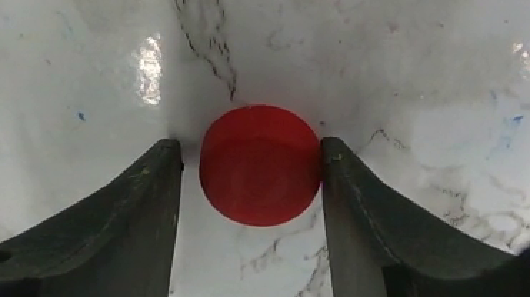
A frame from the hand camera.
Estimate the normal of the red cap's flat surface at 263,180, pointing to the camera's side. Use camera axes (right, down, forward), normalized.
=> x=0.05, y=0.48, z=-0.88
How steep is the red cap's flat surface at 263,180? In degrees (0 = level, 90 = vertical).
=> 7°
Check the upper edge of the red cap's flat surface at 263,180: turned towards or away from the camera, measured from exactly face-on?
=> towards
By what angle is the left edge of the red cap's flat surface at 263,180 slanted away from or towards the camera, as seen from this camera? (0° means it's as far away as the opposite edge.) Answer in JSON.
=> {"direction": "towards", "degrees": 3}
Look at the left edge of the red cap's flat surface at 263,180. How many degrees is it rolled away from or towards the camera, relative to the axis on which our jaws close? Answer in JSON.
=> {"direction": "towards", "degrees": 3}
